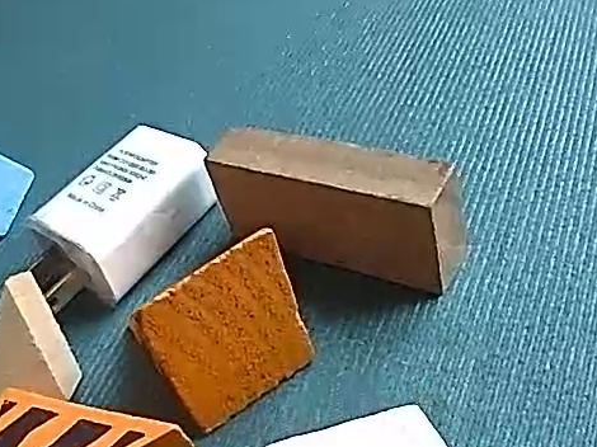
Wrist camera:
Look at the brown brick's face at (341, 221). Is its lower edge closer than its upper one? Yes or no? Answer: No
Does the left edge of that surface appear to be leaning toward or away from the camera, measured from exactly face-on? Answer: Away from the camera
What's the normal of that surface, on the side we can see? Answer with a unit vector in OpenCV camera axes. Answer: x=-0.51, y=0.62, z=-0.59
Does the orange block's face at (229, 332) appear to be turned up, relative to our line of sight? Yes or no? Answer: No
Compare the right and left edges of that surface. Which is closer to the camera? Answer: The left edge
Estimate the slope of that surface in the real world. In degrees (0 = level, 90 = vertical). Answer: 90 deg
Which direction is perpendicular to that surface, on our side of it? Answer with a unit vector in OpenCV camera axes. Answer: x=0.52, y=0.49, z=-0.70
